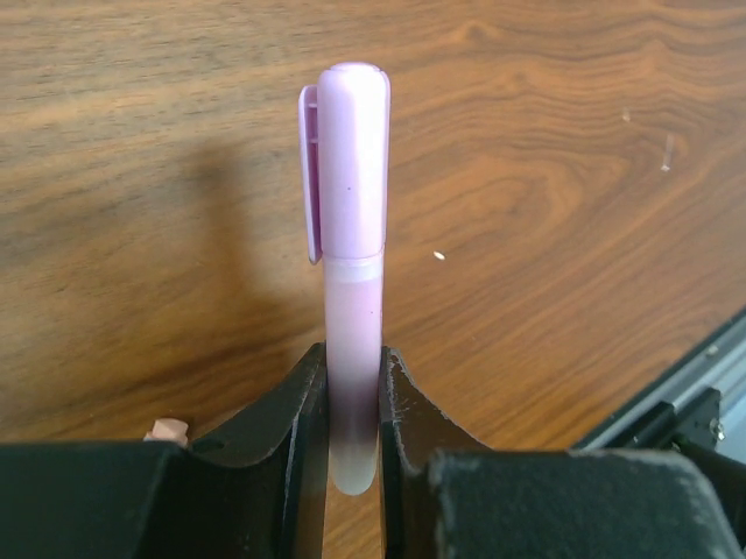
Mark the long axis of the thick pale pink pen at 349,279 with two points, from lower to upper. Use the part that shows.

359,494 and 338,63

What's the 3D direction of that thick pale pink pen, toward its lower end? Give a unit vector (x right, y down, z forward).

x=0.02, y=0.91, z=0.41

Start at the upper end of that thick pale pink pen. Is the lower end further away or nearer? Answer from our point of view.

Further away

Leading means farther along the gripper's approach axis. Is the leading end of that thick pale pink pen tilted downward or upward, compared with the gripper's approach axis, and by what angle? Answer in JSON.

{"direction": "up", "degrees": 67}

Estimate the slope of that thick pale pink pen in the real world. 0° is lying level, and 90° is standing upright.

10 degrees

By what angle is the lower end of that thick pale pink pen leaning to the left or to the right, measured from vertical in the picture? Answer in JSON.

{"direction": "right", "degrees": 3}

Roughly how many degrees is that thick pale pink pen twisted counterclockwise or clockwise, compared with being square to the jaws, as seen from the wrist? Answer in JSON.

{"direction": "CCW", "degrees": 2}

